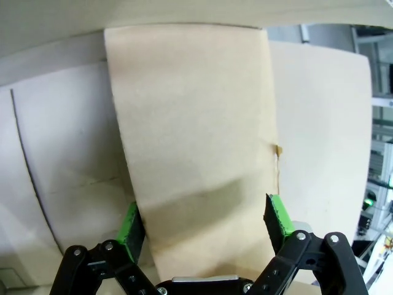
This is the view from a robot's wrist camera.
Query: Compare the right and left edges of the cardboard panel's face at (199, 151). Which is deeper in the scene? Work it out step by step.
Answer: Normal (right, down, forward): (0.43, 0.17, -0.89)
Result: Right
